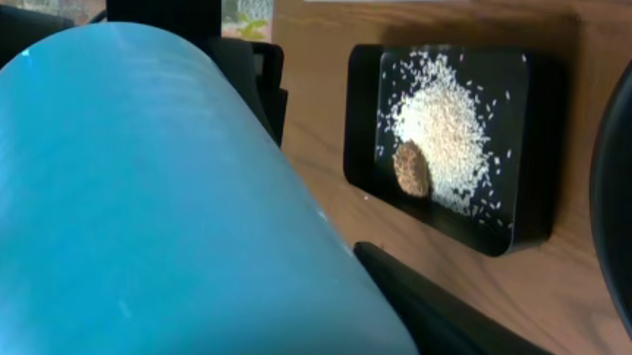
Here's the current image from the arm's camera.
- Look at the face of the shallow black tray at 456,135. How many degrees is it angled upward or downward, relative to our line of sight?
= 3° downward
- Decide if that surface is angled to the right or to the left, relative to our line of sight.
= to the left
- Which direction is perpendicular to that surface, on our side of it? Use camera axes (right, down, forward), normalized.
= x=-0.89, y=0.05, z=-0.44
